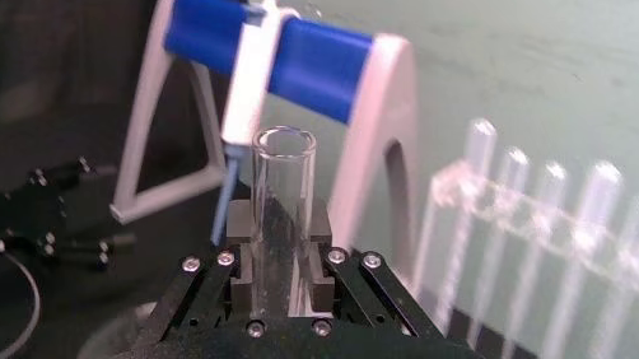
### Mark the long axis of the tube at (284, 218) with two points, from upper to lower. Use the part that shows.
(289, 126) and (280, 319)

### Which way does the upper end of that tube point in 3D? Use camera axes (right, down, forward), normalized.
(0.07, -0.92, -0.38)

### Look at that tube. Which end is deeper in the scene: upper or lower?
the lower end

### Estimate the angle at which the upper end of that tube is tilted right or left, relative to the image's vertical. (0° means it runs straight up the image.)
right by 3 degrees

